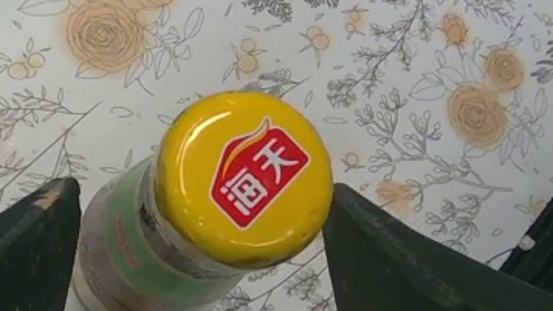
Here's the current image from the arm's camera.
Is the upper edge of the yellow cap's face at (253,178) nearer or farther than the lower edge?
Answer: farther
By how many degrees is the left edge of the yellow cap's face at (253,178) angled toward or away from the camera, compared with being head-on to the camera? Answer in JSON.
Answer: {"direction": "toward", "degrees": 17}
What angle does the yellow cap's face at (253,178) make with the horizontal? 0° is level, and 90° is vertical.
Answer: 2 degrees
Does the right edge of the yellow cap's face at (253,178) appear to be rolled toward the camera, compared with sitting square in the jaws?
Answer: nope
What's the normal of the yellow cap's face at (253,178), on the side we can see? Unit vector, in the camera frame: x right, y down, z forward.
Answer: x=0.31, y=-0.28, z=-0.91
